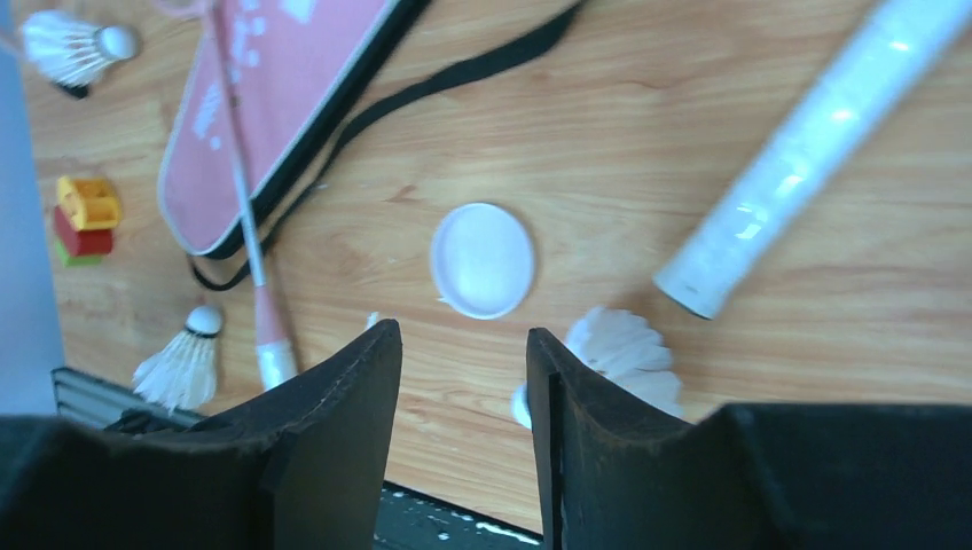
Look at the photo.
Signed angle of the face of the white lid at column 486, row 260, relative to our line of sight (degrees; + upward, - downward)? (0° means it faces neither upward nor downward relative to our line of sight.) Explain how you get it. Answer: Normal (right, down, forward): x=-0.51, y=0.14, z=-0.85
Result: -7
